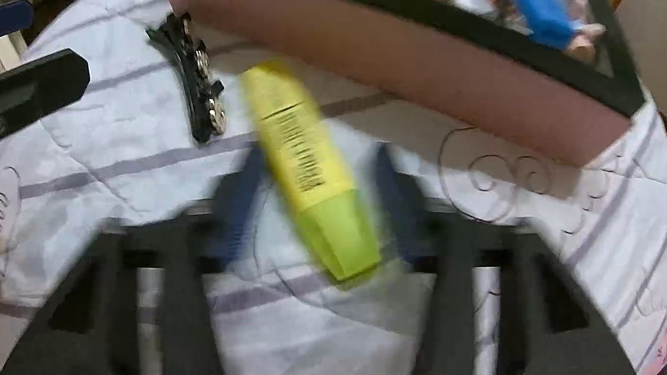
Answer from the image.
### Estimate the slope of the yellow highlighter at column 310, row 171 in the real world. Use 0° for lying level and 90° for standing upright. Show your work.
Ends: lower column 362, row 276; upper column 262, row 63
Axis, upper to lower (right, down, forward): (0.43, 0.87, -0.24)
Up: (0.06, -0.30, -0.95)
Result: 1°

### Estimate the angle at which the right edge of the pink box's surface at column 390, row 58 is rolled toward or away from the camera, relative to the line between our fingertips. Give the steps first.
Normal (right, down, forward): (-0.42, 0.84, -0.34)
Line between the fingertips: (1.00, -0.01, 0.06)
Result: toward by 27°

